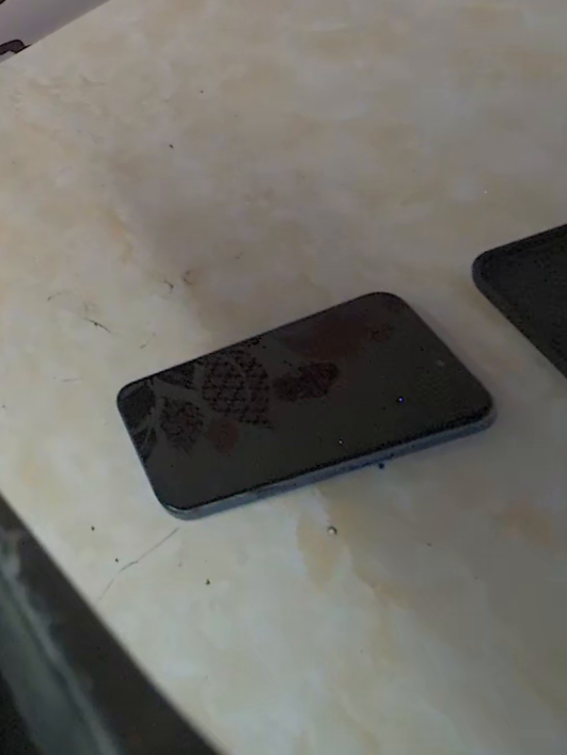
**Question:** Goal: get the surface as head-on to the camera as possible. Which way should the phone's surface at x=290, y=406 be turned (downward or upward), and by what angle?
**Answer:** turn it 30° downward

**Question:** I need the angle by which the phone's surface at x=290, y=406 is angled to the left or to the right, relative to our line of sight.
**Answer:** 10° to the left

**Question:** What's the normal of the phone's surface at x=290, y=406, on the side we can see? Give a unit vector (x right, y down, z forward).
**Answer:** (-0.16, -0.51, -0.85)

